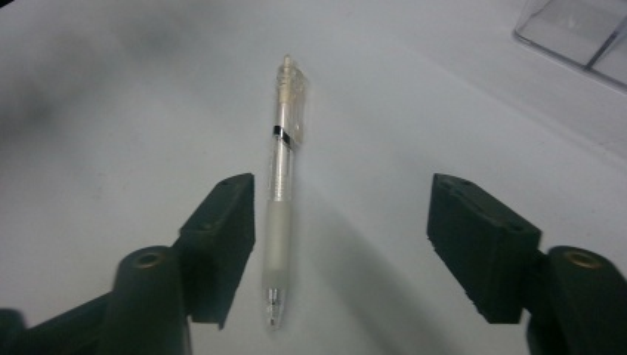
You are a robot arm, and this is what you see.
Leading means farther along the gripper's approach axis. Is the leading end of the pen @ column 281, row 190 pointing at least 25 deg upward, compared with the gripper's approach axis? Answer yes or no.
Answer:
Yes
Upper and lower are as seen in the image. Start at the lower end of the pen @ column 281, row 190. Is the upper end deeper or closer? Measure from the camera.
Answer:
Deeper
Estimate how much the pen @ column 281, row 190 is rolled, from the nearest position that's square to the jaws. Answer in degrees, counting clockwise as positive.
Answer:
3
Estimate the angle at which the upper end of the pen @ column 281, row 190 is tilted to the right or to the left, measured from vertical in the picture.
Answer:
To the right by 5 deg
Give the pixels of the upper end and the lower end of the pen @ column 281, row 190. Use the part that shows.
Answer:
column 293, row 56 and column 270, row 330
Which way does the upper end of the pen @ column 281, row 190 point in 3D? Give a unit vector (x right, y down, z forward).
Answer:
(0.03, -0.90, 0.43)
